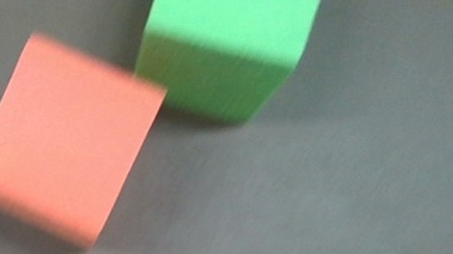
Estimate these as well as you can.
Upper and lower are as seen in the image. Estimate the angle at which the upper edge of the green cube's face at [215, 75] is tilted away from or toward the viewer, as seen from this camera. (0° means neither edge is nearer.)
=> 62° toward the viewer.
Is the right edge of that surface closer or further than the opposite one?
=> Closer.
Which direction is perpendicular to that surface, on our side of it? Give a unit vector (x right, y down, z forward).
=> x=-0.20, y=0.90, z=-0.39
